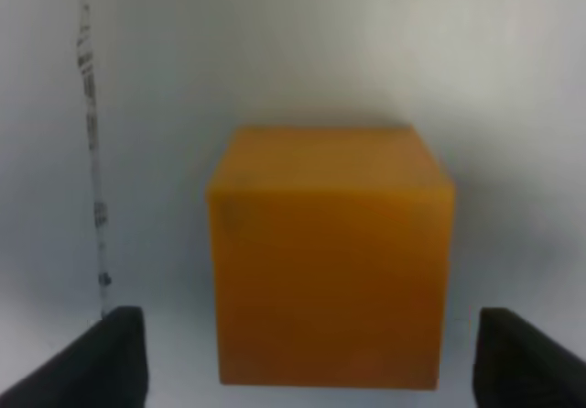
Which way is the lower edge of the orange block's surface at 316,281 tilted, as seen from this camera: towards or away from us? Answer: away
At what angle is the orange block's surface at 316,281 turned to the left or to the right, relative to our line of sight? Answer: 0 deg
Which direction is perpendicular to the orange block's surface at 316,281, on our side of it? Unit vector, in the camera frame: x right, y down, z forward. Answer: x=-0.04, y=0.35, z=-0.94
